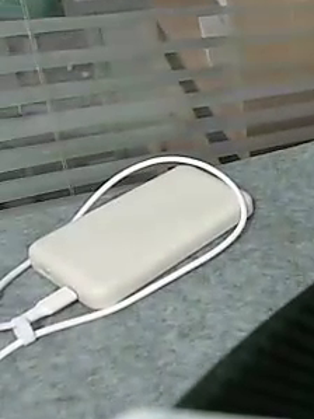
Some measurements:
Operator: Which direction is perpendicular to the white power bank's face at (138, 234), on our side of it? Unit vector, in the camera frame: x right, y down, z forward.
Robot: (-0.16, -0.80, -0.58)
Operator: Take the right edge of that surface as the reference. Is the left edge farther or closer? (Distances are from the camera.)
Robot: farther
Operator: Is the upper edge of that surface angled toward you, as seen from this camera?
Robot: nope
